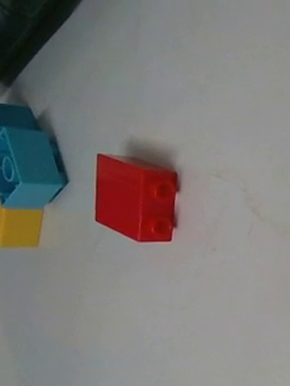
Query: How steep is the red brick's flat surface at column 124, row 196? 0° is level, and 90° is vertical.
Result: 1 degree
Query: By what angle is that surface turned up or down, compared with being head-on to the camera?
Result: up by 1 degree
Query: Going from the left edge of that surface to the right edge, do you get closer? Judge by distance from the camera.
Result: yep
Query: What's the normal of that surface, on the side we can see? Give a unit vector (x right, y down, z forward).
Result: [-0.87, -0.02, -0.50]
